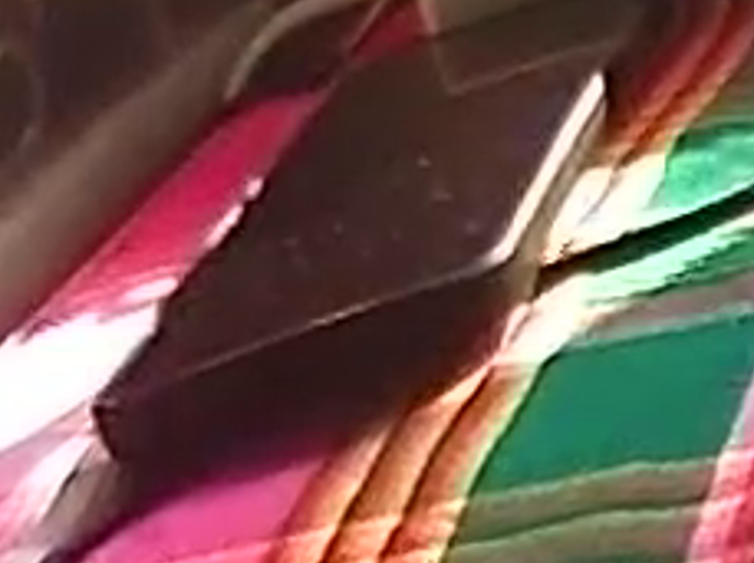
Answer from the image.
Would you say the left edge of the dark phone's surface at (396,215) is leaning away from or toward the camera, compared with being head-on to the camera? away from the camera
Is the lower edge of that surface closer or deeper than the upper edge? closer
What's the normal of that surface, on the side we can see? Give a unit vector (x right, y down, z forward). x=-0.37, y=-0.88, z=-0.31
